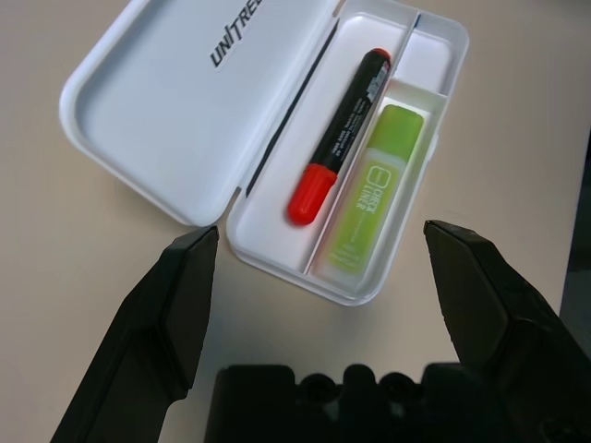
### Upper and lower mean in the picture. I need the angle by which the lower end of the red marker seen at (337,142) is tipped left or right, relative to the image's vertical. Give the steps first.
Ends: lower (294,223); upper (385,50)
Result: Left by 28 deg

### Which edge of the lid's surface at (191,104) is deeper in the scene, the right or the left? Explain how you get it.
Normal (right, down, forward): [0.82, 0.18, -0.54]
Result: The right edge

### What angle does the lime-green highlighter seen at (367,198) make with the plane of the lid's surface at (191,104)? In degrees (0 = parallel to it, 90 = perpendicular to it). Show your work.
Ends: upper (404,108); lower (332,283)
Axis, lower to upper (right, down, forward): [0.41, -0.87, 0.29]
Other normal: [0.82, 0.18, -0.54]
Result: 1 deg

